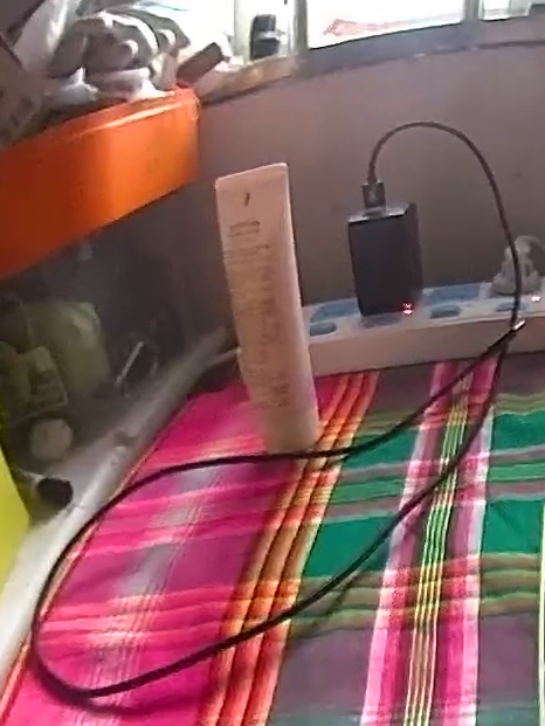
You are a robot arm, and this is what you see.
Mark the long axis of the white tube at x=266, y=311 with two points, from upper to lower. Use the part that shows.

x=246, y=169 and x=297, y=452

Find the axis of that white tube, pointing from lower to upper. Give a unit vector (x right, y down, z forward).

[-0.26, -0.94, -0.24]

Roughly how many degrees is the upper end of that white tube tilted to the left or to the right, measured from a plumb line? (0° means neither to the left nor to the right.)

1 degree right

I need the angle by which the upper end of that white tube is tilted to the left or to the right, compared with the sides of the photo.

10 degrees left

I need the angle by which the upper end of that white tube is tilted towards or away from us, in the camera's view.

10 degrees towards

